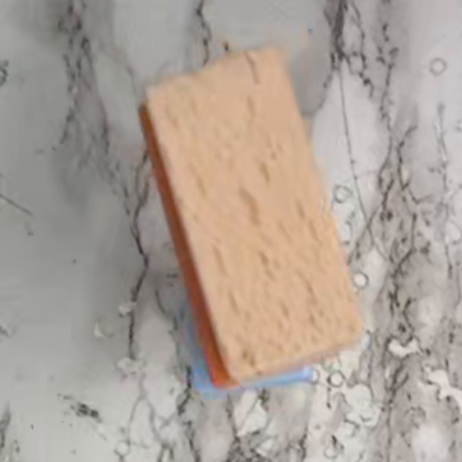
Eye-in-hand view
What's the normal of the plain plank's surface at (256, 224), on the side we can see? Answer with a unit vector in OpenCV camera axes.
[-0.06, -0.21, -0.98]
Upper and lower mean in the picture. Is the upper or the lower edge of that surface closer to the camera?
The lower edge
